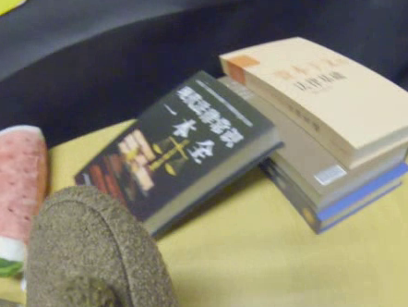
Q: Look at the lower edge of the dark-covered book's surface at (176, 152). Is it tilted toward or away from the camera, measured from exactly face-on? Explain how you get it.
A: Normal (right, down, forward): x=-0.47, y=-0.46, z=-0.75
Result: Toward the camera.
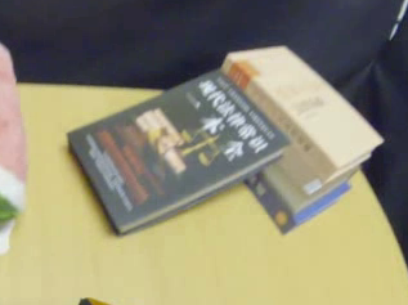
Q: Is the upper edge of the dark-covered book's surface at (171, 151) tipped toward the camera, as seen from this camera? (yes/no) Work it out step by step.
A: Normal (right, down, forward): x=0.12, y=-0.54, z=-0.83
Result: No.
